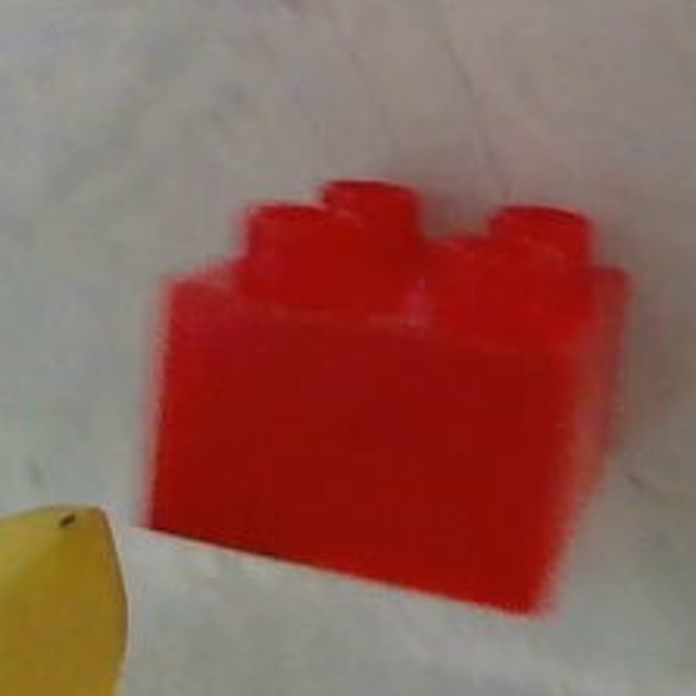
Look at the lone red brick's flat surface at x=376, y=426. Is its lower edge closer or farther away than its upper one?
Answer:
Farther away
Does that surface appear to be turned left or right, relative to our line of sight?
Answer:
Left
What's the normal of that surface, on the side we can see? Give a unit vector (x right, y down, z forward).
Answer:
x=-0.32, y=0.20, z=-0.93
